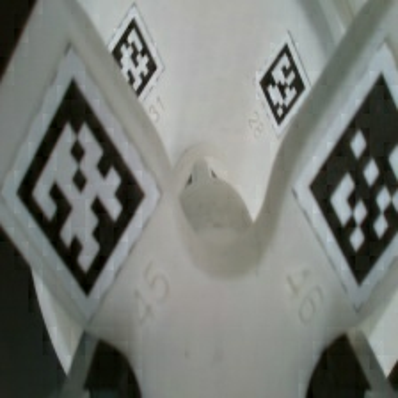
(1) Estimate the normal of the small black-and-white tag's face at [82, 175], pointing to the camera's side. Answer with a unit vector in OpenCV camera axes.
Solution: (0.06, 0.34, -0.94)
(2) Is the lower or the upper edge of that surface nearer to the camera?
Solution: the upper edge
